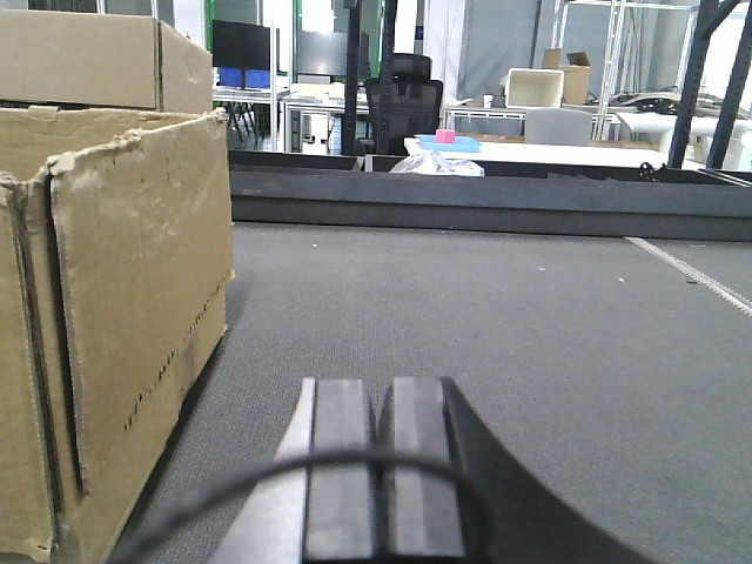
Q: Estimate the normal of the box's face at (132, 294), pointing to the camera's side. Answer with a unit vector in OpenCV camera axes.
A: [1.00, 0.05, 0.06]
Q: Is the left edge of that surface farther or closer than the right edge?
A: Closer
